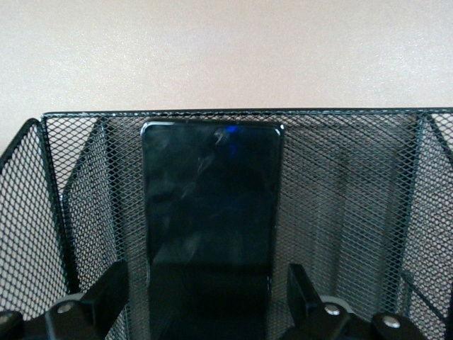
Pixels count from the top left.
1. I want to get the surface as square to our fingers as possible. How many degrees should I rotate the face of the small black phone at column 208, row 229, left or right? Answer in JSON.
{"turn": "right", "degrees": 2}
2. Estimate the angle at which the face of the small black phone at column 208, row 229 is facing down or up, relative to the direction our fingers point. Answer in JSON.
{"direction": "down", "degrees": 5}
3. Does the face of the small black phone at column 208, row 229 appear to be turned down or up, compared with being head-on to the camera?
Down
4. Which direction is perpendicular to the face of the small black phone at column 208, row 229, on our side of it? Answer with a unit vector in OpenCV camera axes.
[-0.04, 0.20, -0.98]
